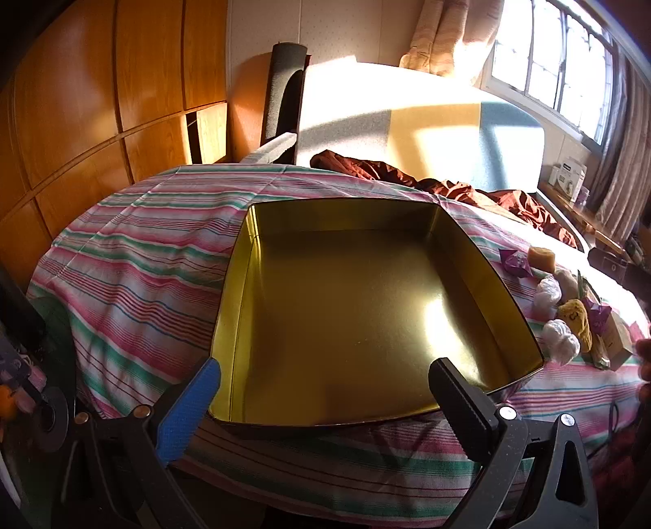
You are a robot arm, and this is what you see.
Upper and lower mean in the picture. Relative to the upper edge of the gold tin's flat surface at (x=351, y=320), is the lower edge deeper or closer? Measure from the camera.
Closer.

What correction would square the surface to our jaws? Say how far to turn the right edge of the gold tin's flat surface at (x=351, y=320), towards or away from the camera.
Turn it 1° towards the camera.

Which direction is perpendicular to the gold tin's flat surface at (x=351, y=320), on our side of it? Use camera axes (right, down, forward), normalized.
[0.03, -0.75, -0.66]

